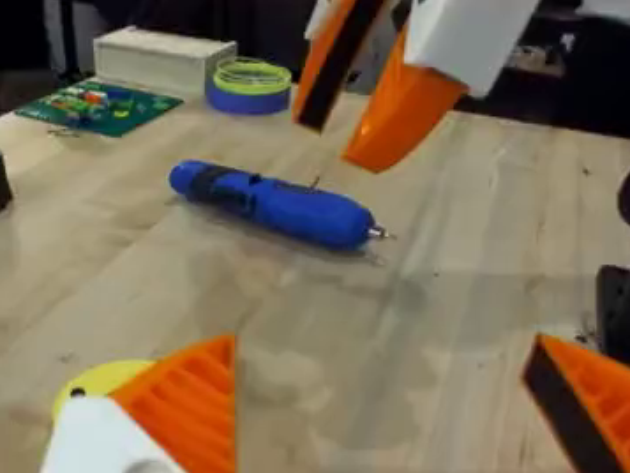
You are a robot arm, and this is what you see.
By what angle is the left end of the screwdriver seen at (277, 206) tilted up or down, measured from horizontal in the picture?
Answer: Up by 18°.
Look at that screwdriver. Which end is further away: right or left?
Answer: Left.
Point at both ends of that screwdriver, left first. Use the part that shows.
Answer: (170, 171) and (385, 240)
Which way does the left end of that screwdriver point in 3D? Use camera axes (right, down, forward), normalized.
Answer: x=-0.88, y=-0.30, z=0.37
